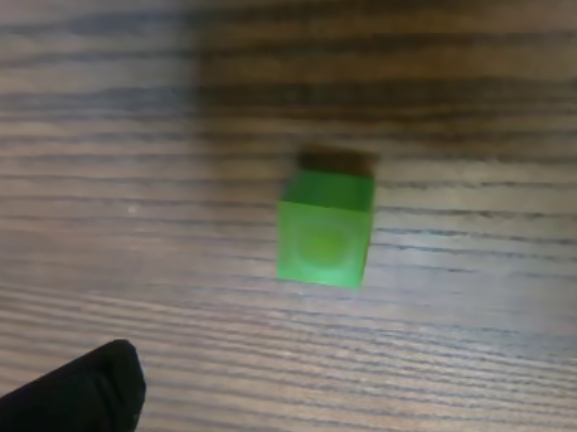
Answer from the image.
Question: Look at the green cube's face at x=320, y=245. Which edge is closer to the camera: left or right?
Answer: The right edge

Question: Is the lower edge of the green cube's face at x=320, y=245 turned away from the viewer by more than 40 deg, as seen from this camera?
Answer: No

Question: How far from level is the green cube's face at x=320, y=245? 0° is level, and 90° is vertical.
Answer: 5 deg

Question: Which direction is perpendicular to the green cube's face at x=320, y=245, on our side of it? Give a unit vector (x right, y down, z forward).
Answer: [-0.22, 0.35, -0.91]

